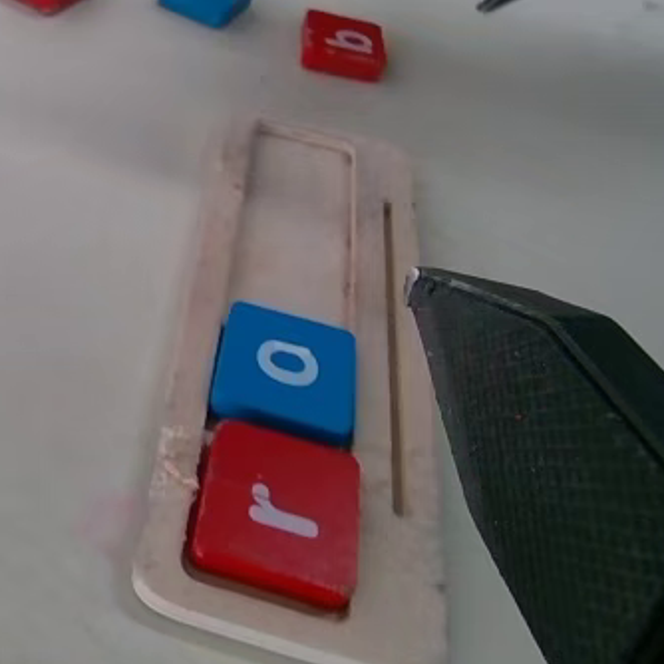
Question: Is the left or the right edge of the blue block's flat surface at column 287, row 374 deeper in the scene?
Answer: The right edge.

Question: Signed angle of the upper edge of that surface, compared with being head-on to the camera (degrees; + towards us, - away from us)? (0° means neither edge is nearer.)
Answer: -36

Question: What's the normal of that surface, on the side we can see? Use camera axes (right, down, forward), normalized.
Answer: (0.31, -0.61, -0.73)

